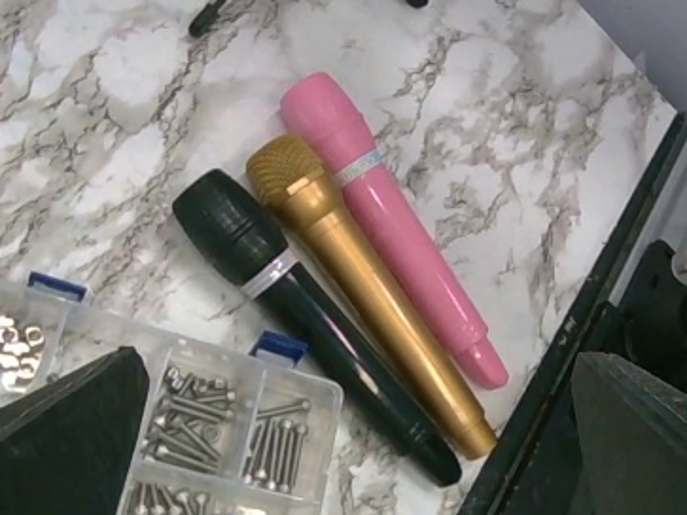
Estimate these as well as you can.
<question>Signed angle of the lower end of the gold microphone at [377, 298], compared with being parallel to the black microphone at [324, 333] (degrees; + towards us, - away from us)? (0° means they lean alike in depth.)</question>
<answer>4</answer>
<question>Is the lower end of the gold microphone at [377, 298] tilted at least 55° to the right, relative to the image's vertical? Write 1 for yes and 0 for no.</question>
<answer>0</answer>
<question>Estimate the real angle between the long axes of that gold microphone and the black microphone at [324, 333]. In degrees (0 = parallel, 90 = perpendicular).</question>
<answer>6°</answer>
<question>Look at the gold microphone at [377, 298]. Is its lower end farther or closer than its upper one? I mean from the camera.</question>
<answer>Farther</answer>
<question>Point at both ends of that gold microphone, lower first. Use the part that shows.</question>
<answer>[488, 451] and [266, 144]</answer>
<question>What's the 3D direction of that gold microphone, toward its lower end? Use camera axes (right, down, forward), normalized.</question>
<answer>x=0.58, y=0.81, z=0.08</answer>
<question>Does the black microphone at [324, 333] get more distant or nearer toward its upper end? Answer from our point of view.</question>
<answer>Nearer</answer>
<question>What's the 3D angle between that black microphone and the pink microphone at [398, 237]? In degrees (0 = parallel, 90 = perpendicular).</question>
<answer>9°</answer>
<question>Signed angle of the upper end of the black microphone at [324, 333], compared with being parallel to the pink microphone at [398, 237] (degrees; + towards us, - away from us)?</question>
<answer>4</answer>
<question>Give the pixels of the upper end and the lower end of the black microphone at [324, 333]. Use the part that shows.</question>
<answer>[190, 185] and [457, 479]</answer>
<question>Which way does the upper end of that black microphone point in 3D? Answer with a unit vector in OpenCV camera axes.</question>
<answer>x=-0.65, y=-0.75, z=-0.15</answer>
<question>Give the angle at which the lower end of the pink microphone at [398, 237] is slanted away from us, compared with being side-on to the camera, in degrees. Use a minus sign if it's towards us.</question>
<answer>5</answer>
